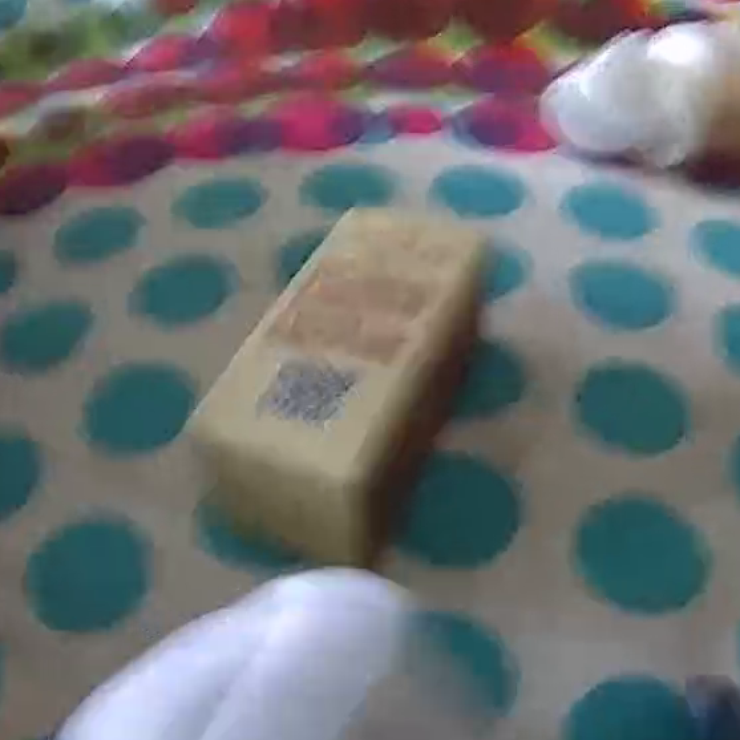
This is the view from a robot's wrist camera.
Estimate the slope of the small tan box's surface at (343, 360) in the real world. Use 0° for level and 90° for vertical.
1 deg
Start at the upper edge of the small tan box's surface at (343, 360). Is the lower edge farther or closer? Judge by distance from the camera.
closer
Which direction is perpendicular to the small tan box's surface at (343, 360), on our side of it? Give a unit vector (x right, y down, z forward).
(-0.06, -0.69, -0.72)
